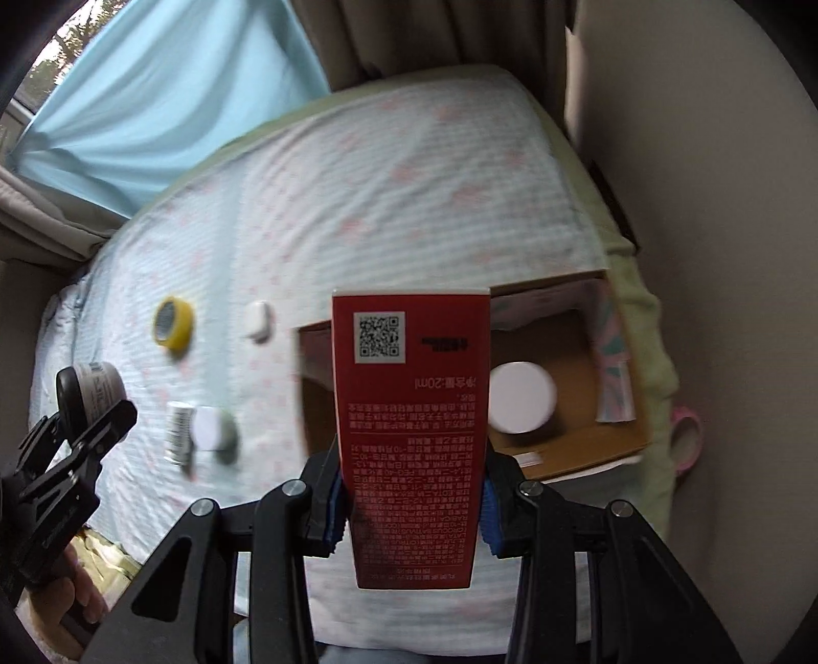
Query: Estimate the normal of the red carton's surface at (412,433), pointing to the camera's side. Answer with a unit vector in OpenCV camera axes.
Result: [-0.01, 0.05, -1.00]
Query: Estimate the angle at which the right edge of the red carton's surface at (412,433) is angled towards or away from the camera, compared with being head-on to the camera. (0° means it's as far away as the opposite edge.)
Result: 0°.
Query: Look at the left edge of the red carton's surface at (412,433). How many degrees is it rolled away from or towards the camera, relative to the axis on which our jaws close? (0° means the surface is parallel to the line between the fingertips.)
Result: 1° away from the camera.
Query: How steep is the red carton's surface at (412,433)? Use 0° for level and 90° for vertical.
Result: 19°.
